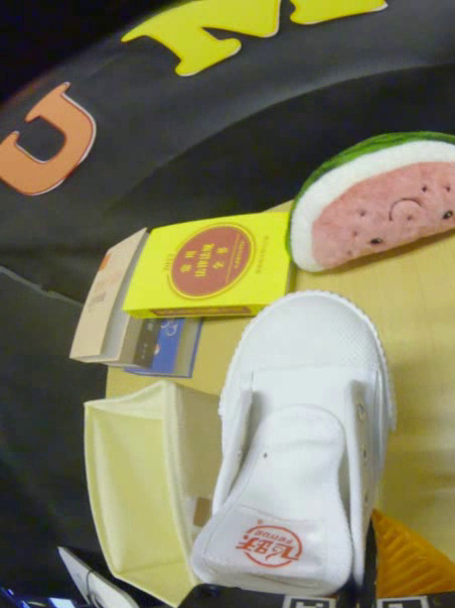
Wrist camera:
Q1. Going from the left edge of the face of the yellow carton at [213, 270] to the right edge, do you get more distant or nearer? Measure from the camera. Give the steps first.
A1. Normal (right, down, forward): [-0.37, -0.41, -0.83]
Result: nearer

